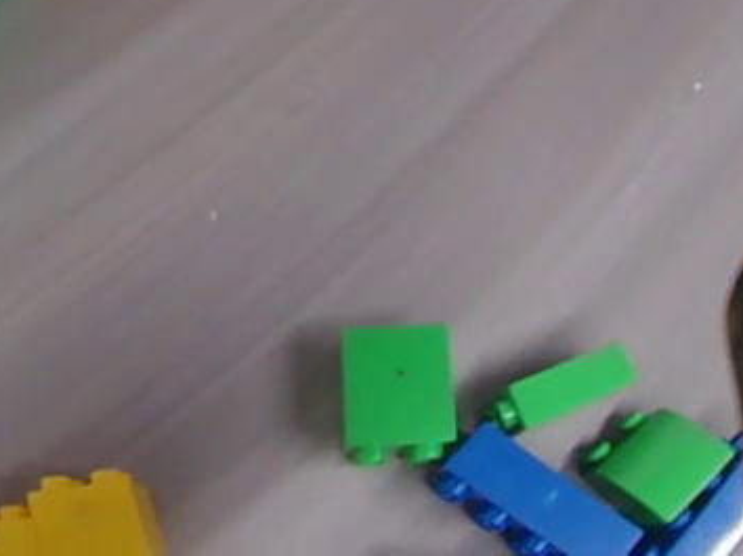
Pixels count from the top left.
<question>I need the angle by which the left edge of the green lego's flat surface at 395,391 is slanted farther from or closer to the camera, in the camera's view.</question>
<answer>4 degrees closer</answer>
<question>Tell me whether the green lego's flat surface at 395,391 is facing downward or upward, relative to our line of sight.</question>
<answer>Up</answer>
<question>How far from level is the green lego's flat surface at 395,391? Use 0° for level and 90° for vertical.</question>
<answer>1 degree</answer>
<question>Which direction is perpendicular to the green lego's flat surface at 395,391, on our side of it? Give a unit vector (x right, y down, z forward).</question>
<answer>x=0.05, y=-0.31, z=-0.95</answer>
